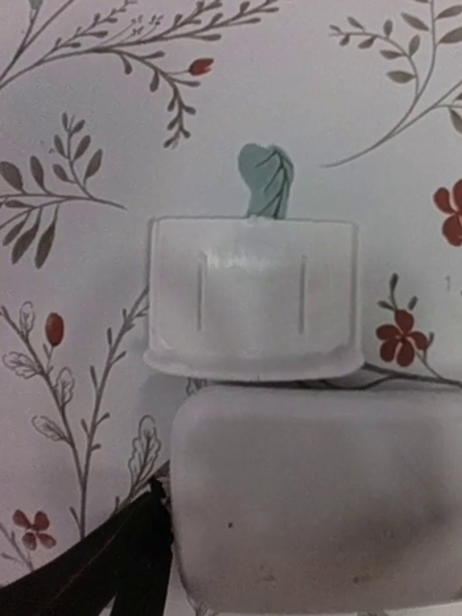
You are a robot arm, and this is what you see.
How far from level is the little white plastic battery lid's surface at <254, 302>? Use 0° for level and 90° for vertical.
0°.
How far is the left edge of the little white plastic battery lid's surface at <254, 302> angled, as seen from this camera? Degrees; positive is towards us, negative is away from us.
-4
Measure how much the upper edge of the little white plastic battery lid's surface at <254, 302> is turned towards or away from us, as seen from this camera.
0°.
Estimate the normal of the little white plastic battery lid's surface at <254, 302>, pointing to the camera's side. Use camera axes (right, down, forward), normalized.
[-0.12, 0.02, -0.99]
